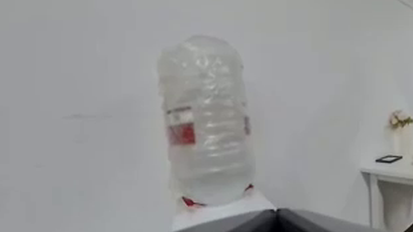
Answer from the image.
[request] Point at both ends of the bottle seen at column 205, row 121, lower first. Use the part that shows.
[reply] column 221, row 204 and column 194, row 36
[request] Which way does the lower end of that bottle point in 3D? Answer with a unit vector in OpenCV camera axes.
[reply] [0.15, 0.99, 0.00]
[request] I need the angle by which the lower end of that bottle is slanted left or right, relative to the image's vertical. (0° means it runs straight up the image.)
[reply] 9 degrees right
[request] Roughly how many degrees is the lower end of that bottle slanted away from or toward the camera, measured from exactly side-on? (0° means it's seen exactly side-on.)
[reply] 1 degree away
